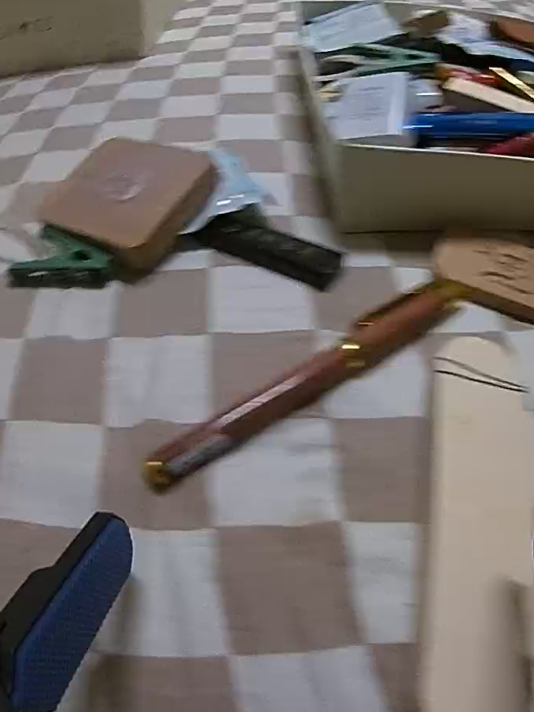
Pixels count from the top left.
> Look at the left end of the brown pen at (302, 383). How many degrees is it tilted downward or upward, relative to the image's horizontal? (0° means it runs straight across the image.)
Downward by 32°.
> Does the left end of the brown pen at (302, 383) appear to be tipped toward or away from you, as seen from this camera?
Toward me.
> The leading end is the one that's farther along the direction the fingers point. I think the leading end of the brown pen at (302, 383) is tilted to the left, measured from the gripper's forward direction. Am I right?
No.
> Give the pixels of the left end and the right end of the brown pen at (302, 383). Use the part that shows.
(147, 482) and (459, 286)
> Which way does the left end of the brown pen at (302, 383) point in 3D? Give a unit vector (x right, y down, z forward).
(-0.81, 0.47, -0.34)
